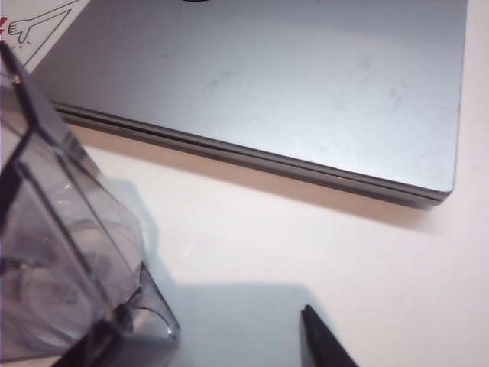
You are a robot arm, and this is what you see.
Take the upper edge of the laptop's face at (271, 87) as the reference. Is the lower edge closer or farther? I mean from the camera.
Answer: Closer
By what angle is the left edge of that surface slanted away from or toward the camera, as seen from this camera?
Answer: Away from the camera by 1°
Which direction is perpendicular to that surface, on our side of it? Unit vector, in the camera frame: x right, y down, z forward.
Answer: [-0.08, -0.45, -0.89]
